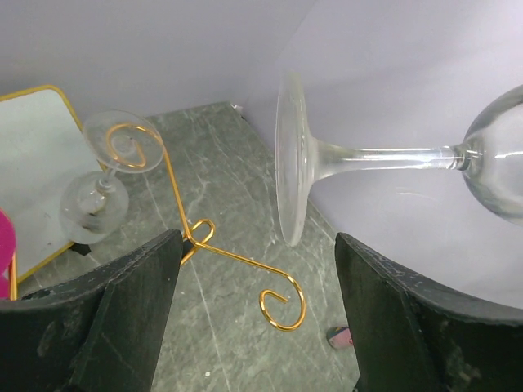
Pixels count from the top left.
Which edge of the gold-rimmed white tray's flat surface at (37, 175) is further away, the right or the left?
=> right
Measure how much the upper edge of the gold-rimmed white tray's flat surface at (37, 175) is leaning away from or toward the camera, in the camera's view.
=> away by 6 degrees
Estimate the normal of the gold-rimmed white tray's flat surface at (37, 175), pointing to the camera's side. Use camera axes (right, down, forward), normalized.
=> x=0.85, y=-0.06, z=-0.53
